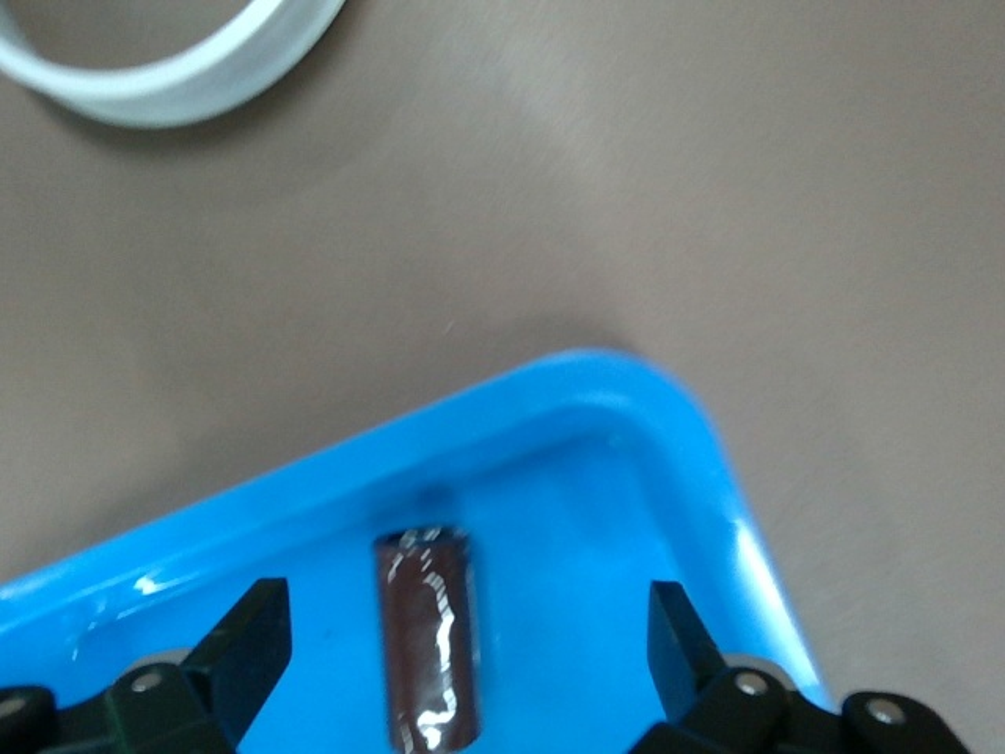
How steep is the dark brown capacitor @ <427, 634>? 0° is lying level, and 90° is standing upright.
2 degrees
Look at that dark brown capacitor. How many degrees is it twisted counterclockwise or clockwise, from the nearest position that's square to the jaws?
counterclockwise by 5 degrees
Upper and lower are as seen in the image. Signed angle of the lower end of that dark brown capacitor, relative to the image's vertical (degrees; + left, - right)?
-6
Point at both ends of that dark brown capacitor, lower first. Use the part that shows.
<438, 753> and <416, 528>
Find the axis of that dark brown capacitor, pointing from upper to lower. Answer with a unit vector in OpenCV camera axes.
(0.10, 0.99, -0.07)
